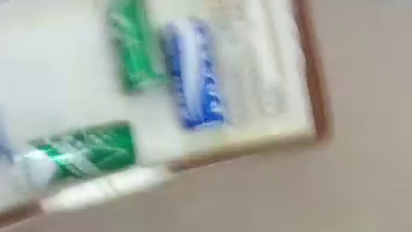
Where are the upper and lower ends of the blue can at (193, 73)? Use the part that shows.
(181, 19) and (205, 128)
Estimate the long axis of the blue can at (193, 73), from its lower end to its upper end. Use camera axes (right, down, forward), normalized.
(-0.21, -0.97, 0.10)
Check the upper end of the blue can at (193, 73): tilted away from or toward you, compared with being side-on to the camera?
away from me
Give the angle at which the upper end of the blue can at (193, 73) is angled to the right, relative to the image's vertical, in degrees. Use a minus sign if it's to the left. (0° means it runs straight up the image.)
-13
